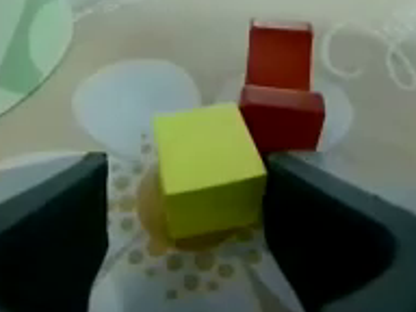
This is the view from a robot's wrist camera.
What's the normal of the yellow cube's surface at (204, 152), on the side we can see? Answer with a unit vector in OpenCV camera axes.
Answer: (-0.01, -0.58, -0.82)
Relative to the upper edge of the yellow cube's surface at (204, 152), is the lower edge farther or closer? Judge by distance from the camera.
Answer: closer
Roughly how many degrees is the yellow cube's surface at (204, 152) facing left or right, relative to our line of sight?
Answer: left by 1°
